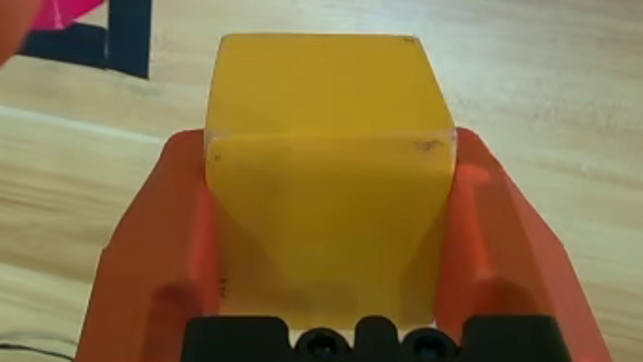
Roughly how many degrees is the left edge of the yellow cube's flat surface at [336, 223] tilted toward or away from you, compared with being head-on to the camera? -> 4 deg toward
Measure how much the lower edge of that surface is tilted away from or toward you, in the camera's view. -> 37 deg away
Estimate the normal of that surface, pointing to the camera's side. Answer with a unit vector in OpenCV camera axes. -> x=0.04, y=0.56, z=-0.83
